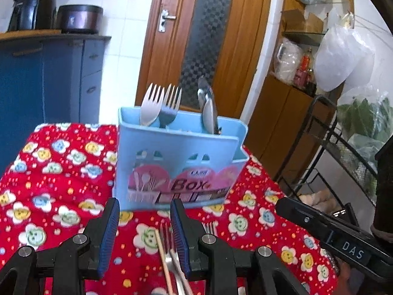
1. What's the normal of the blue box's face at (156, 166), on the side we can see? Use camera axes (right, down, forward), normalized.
x=0.27, y=0.51, z=-0.81
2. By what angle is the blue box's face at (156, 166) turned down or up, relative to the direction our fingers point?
Down by 18 degrees
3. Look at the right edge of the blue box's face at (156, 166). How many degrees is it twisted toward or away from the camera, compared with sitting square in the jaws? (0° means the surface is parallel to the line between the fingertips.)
Away by 2 degrees
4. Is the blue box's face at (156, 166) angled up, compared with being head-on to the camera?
No
